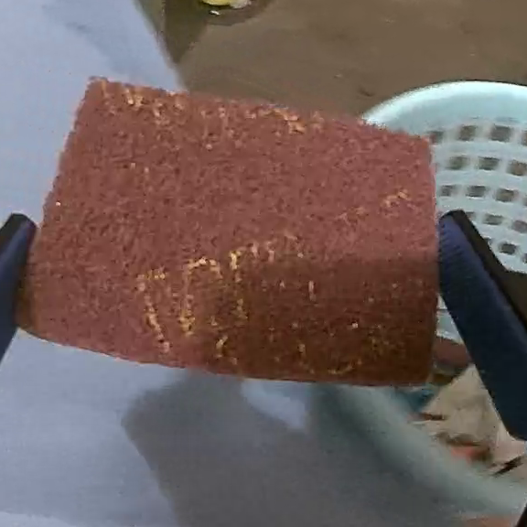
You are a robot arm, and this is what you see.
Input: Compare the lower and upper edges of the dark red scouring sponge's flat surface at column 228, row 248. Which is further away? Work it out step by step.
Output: Normal (right, down, forward): [0.10, -0.29, -0.95]
Result: upper
